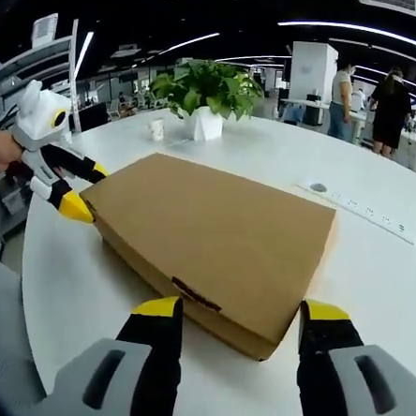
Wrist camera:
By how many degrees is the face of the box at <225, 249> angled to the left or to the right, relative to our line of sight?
3 deg left
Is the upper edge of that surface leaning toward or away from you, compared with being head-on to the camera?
Away
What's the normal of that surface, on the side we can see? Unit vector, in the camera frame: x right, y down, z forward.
x=-0.09, y=-0.79, z=-0.60
